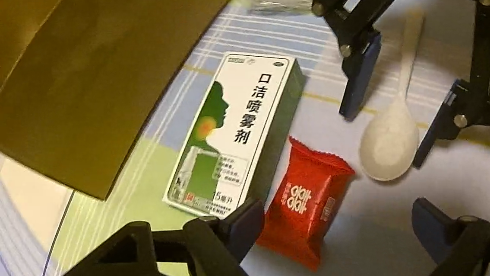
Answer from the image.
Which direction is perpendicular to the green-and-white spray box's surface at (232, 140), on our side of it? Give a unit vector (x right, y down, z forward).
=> x=-0.35, y=-0.41, z=-0.84
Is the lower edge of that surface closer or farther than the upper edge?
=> Closer
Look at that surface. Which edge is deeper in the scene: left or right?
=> Left
